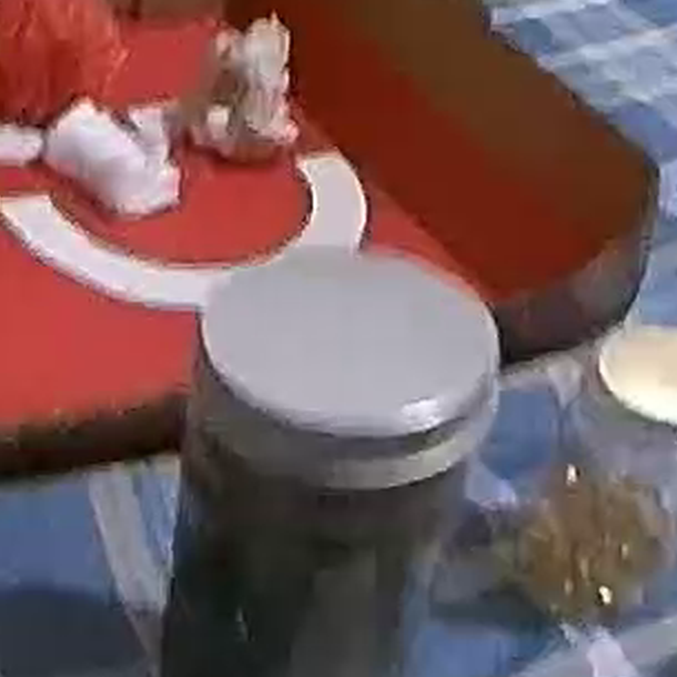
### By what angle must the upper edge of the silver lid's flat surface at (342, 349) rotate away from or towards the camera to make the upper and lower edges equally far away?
turn it towards the camera by 50 degrees

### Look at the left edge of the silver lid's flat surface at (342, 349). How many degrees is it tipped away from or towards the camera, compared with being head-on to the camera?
towards by 9 degrees

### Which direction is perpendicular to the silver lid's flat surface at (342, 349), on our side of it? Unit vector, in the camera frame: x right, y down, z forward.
x=0.09, y=-0.77, z=-0.63

